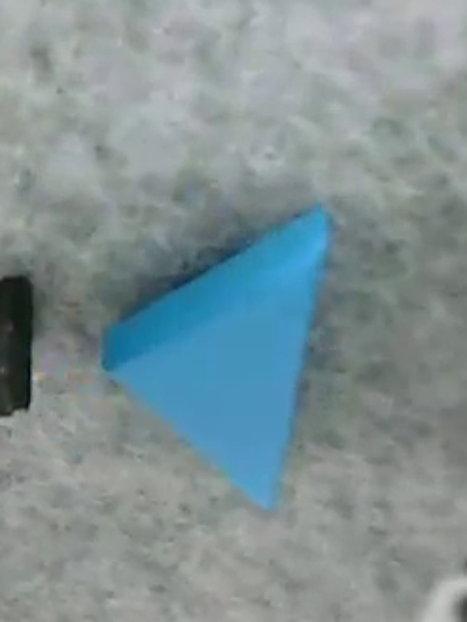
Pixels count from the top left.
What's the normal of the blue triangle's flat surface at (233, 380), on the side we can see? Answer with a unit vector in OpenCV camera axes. x=0.00, y=0.69, z=-0.72
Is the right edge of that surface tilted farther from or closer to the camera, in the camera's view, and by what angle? Closer by 1°
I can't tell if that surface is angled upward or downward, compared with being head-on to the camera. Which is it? Down
